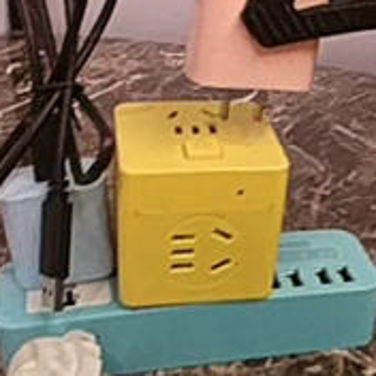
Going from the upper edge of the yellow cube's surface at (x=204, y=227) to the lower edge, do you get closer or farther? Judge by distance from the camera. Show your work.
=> Normal (right, down, forward): (0.11, 0.48, -0.87)
Result: farther
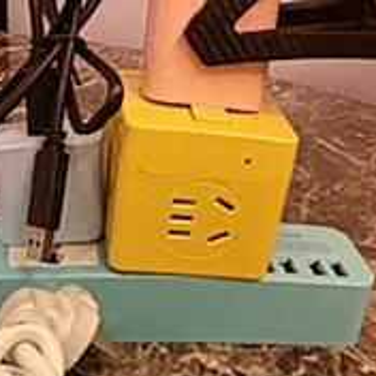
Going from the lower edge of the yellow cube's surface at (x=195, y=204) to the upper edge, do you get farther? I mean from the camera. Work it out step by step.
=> Normal (right, down, forward): (0.13, 0.43, -0.89)
Result: no
